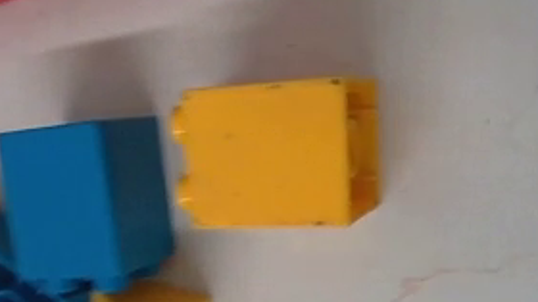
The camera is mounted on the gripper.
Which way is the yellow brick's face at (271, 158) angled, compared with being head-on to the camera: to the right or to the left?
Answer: To the left
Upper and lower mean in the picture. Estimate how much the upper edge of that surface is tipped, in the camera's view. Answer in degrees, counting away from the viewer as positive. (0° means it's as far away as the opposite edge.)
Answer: -4
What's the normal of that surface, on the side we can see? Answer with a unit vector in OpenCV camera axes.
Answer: x=-0.34, y=0.06, z=-0.94
